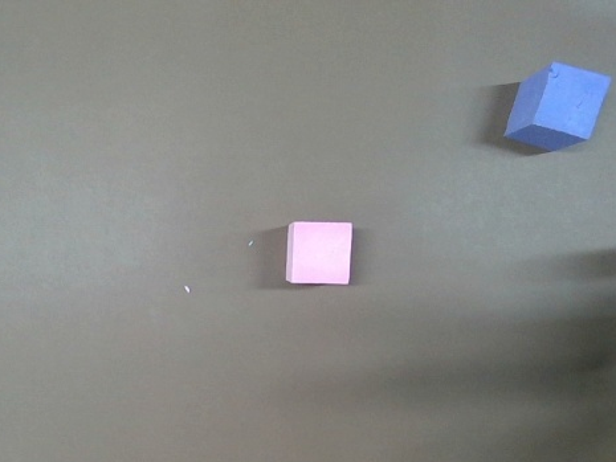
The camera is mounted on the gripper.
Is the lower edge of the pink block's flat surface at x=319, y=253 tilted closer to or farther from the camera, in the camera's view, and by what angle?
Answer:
1 degree closer to the camera
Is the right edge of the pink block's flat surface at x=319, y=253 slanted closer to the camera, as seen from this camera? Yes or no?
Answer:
No
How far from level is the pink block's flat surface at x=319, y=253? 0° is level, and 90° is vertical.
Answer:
1 degree
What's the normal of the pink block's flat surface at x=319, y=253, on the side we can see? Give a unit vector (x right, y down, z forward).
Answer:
x=0.15, y=-0.07, z=-0.99
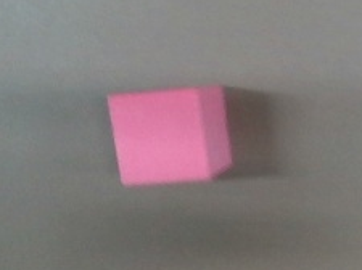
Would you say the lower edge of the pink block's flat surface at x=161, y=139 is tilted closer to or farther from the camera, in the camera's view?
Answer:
Farther from the camera
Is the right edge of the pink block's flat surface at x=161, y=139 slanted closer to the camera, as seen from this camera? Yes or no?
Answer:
Yes
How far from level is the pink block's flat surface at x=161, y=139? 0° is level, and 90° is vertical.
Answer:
1 degree
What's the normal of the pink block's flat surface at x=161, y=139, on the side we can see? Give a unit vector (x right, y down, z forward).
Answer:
x=-0.31, y=0.13, z=-0.94
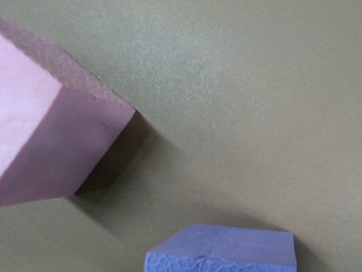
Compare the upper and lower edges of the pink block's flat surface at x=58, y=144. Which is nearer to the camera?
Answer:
The upper edge
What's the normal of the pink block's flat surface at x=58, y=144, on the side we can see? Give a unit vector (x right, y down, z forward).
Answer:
x=0.74, y=0.60, z=-0.30
